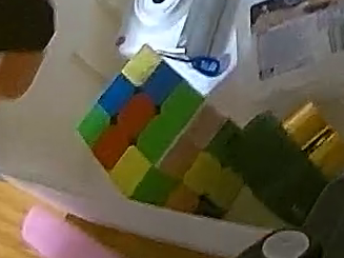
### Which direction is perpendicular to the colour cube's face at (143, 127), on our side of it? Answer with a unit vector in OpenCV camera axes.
(-0.56, -0.43, -0.71)

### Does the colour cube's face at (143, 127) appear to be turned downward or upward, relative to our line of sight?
Upward.

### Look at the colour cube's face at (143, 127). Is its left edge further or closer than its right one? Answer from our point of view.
Further.

